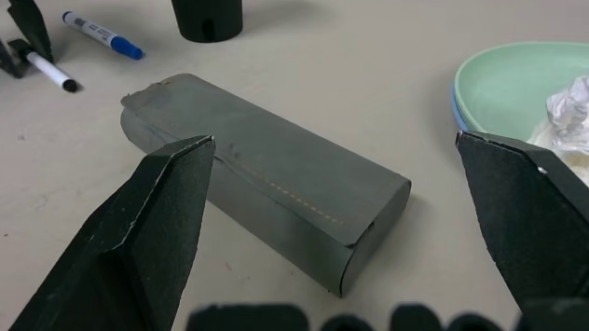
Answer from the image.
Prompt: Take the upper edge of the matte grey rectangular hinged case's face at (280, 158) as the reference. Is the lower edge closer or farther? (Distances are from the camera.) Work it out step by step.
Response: Normal (right, down, forward): [-0.02, -0.71, -0.70]
Result: closer

